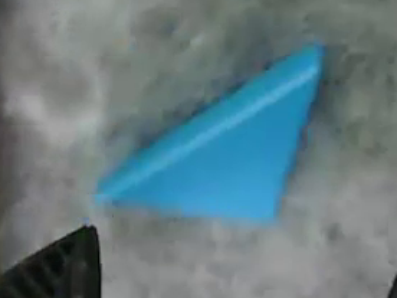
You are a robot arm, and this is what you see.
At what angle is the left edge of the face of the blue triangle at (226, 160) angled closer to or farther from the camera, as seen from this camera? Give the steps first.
Normal (right, down, forward): [0.01, 0.53, -0.85]
Result: Closer to the camera by 3°
